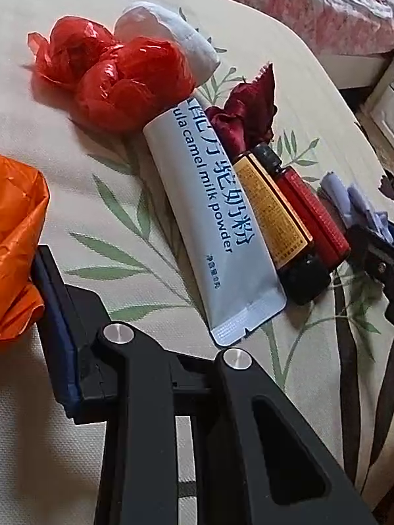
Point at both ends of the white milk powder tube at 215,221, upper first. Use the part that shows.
166,110 and 251,336
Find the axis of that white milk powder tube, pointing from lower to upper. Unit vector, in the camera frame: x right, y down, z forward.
x=-0.37, y=-0.92, z=-0.11
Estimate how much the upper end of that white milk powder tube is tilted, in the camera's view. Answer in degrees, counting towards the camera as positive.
2
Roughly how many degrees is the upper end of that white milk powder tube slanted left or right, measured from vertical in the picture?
21° left
